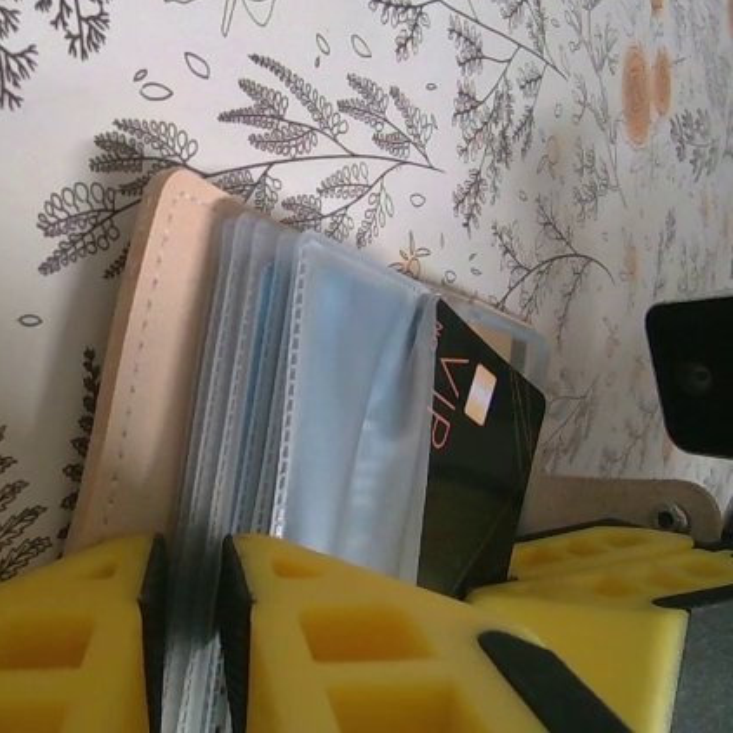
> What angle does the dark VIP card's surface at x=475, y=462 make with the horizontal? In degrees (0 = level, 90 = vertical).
3°
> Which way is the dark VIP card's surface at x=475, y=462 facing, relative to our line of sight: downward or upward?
down
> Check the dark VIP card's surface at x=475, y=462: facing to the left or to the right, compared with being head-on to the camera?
right
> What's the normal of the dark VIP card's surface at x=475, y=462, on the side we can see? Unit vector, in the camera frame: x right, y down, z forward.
[0.81, 0.10, -0.57]
